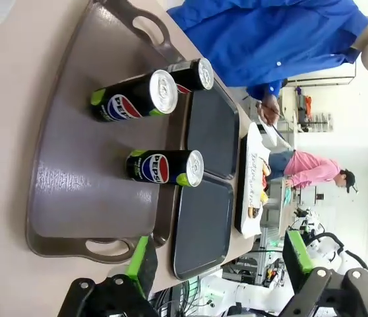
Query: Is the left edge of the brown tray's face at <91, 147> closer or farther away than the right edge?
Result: Closer
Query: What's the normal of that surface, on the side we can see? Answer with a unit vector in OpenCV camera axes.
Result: (0.85, 0.01, -0.53)
